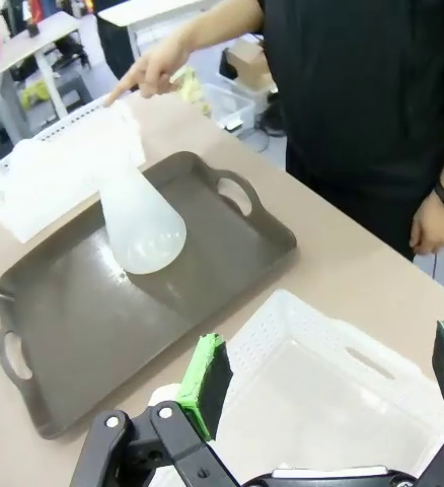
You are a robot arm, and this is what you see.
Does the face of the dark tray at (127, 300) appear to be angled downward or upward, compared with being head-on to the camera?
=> Up.
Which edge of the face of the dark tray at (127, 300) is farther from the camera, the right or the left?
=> Left.
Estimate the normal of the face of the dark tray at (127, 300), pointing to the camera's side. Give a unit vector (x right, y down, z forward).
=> x=-0.20, y=-0.62, z=-0.76
